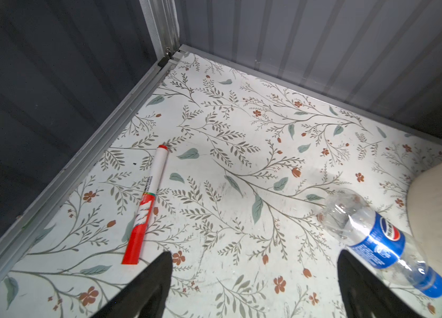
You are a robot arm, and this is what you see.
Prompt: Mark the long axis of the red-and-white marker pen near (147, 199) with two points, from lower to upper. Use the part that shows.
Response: (129, 264) and (163, 145)

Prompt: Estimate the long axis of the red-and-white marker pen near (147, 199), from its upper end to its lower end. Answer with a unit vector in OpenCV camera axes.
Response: (-0.11, 0.88, -0.46)

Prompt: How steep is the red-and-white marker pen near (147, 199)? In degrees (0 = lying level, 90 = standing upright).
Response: 0°

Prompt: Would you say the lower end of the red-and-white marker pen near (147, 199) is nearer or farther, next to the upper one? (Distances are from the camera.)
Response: nearer

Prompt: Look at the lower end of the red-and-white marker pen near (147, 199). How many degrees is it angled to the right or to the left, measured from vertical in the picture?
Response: 16° left

